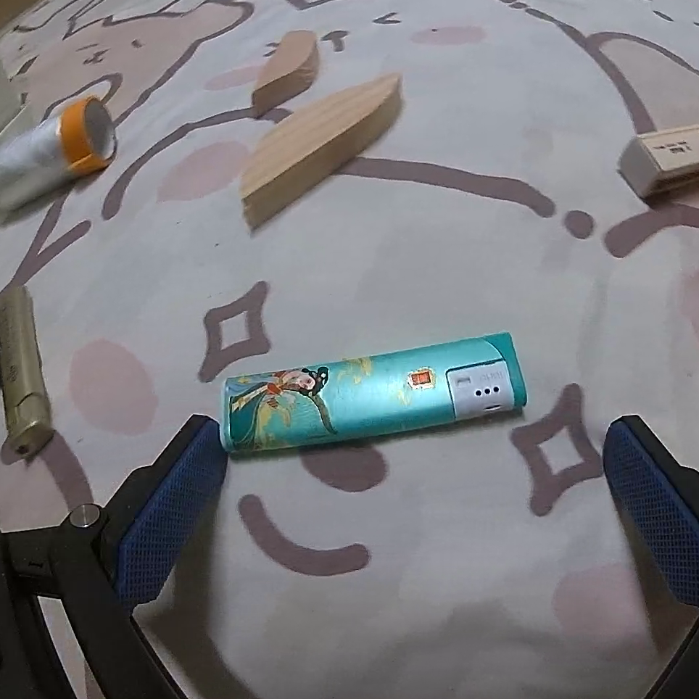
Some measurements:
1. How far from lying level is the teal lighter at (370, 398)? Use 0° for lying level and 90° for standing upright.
0°
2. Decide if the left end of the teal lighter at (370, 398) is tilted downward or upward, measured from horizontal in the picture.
down
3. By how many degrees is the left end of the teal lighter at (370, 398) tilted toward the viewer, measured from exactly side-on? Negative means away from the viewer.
-6
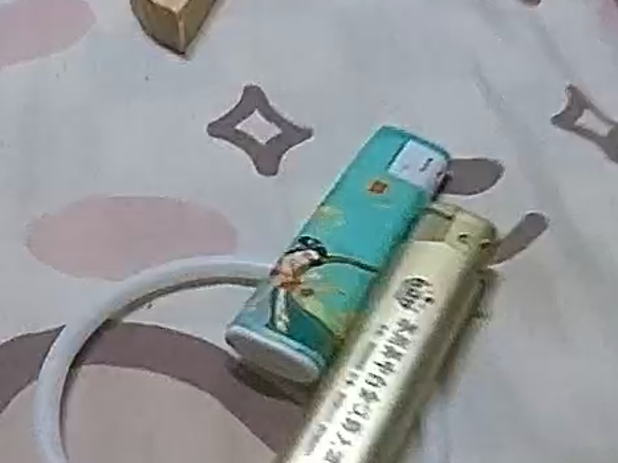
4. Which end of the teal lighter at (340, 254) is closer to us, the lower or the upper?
lower
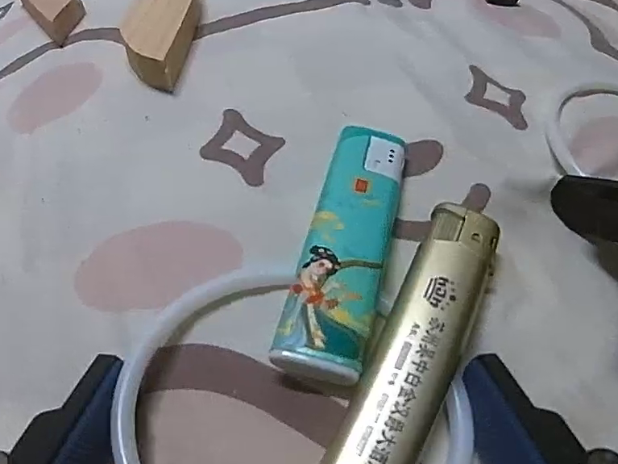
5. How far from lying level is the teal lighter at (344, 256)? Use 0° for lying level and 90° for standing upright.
2°
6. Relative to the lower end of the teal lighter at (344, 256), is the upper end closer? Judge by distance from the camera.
no
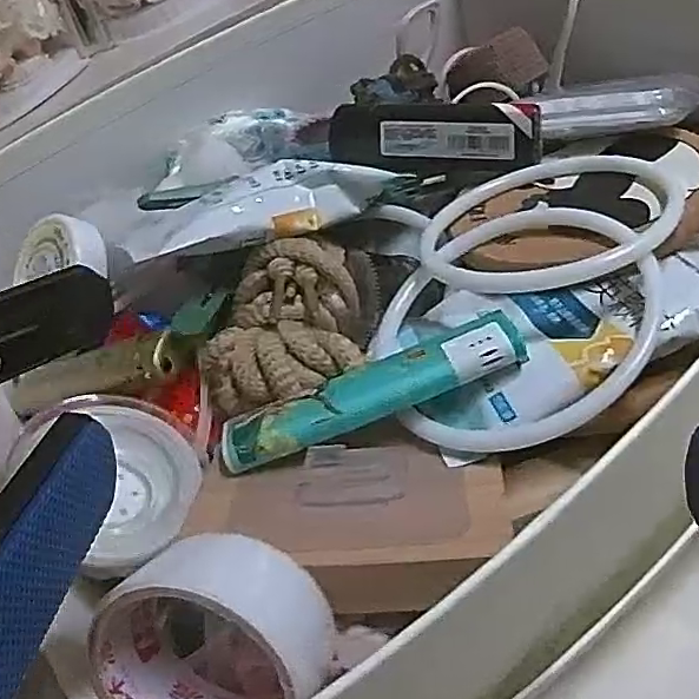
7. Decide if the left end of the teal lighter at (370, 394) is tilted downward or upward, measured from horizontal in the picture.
down
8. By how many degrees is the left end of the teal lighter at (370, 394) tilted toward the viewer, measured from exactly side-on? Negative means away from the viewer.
-1
